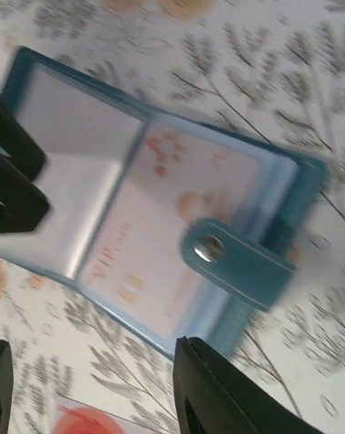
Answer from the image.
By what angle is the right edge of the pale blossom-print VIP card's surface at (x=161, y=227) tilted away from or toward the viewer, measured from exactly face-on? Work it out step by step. Normal (right, down, forward): [-0.36, -0.12, -0.92]
Result: 23° toward
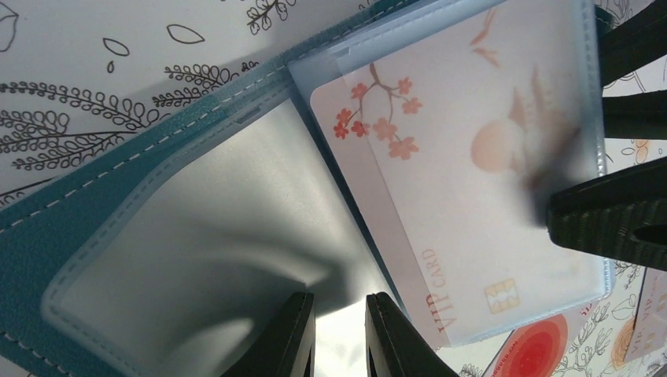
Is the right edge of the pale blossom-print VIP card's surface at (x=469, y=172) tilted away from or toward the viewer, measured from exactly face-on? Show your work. Normal (right, down, forward): [0.09, 0.33, -0.94]
Result: away
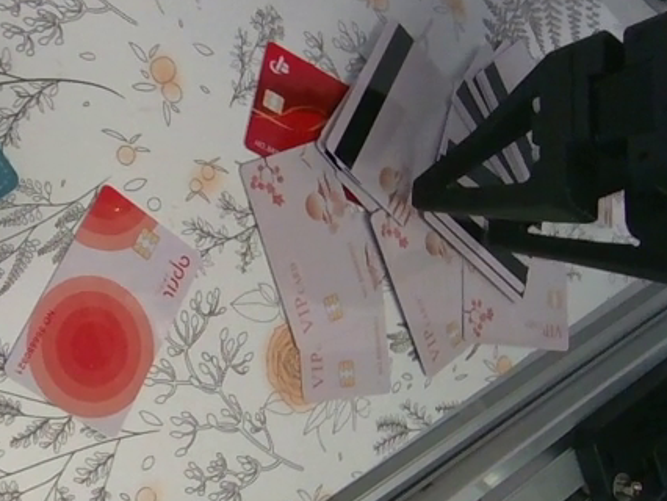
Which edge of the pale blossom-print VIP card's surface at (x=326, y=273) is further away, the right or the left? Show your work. Normal (right, down, forward): [0.73, -0.12, -0.68]
Result: right
